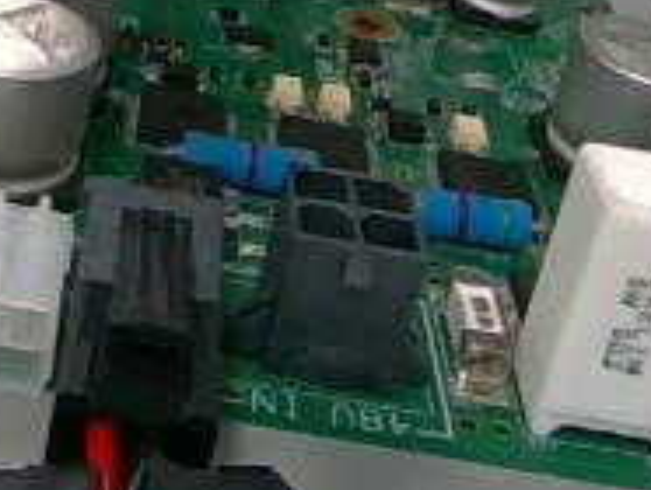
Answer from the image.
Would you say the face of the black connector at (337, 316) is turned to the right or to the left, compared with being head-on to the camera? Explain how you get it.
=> Normal (right, down, forward): (0.11, 0.57, -0.82)
Result: Right.
